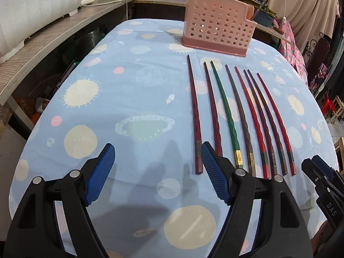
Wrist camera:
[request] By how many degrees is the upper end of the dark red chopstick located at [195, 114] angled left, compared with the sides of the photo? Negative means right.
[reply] 5
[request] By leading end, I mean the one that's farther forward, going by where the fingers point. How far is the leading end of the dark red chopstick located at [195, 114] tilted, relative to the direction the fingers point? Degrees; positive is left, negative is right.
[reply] -7
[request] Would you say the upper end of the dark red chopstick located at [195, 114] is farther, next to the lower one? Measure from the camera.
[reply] yep
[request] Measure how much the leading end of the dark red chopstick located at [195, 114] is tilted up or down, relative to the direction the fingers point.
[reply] up by 34°
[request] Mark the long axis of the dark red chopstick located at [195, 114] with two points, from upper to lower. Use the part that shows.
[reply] [188, 55] and [198, 174]
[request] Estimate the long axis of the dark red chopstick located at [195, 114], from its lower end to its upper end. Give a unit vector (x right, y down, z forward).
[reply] (0.03, -0.85, 0.52)
